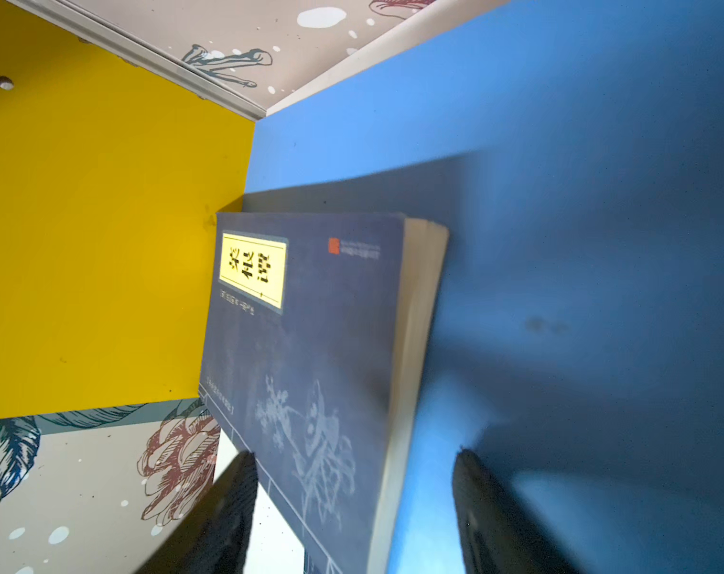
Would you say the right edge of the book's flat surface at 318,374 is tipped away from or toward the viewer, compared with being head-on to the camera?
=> toward
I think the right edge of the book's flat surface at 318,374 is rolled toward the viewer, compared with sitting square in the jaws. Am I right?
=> yes
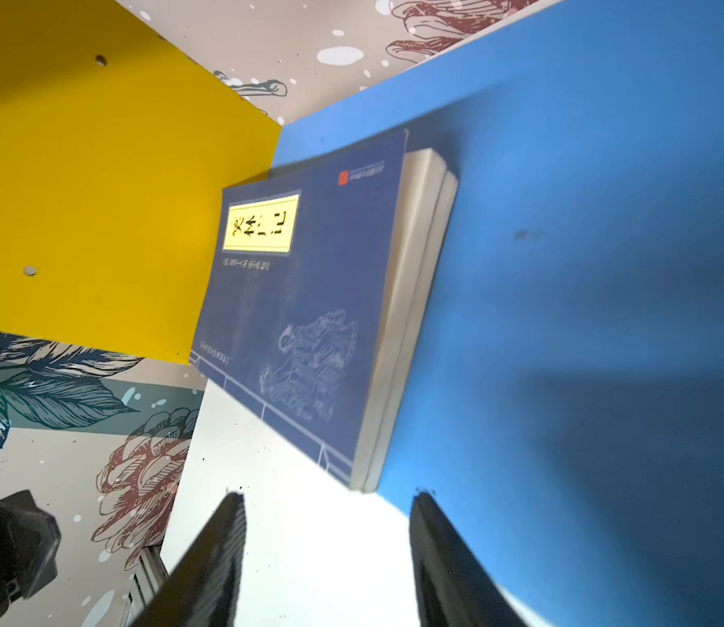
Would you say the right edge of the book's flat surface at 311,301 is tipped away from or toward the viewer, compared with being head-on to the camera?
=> toward
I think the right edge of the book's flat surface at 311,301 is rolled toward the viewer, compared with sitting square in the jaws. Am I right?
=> yes
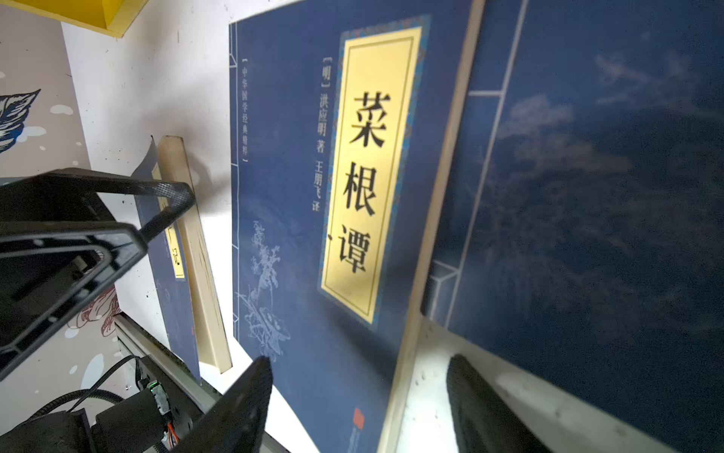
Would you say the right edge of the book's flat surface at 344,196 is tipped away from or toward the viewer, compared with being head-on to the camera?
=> toward
